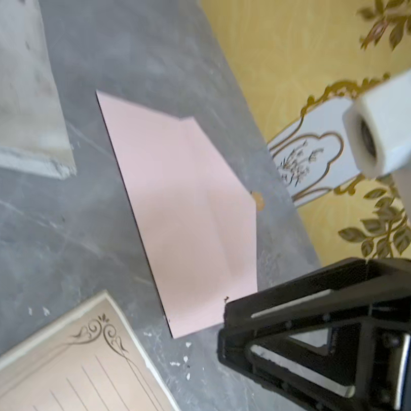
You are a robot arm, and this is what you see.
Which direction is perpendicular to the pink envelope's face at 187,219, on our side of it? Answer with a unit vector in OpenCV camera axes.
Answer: x=0.71, y=-0.47, z=-0.53
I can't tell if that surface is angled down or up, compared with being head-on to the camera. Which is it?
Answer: up
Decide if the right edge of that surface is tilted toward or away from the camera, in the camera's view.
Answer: away from the camera
